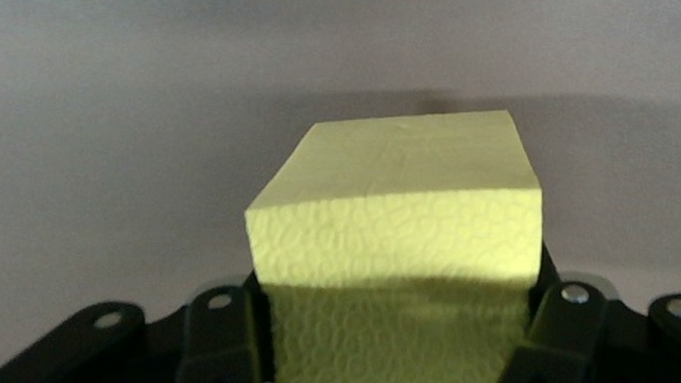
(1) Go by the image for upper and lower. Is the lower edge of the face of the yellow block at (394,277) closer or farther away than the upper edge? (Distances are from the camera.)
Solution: farther away
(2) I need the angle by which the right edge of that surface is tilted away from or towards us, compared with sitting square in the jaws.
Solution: 1° away from us
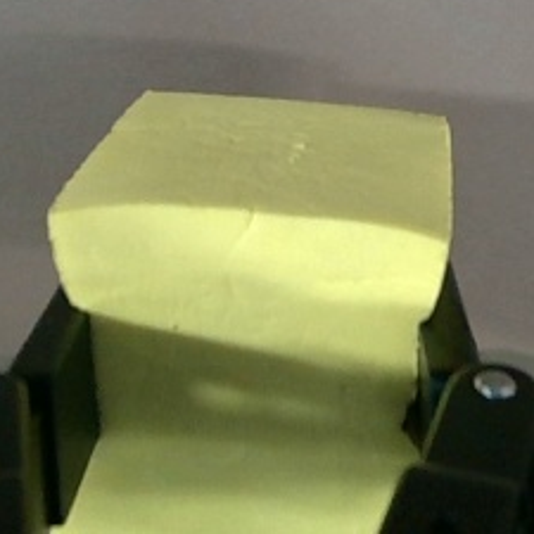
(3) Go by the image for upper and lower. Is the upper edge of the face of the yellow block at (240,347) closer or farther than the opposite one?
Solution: closer
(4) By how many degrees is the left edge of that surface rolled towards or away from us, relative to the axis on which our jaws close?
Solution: 6° away from us
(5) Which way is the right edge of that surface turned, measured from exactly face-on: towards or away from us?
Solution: towards us
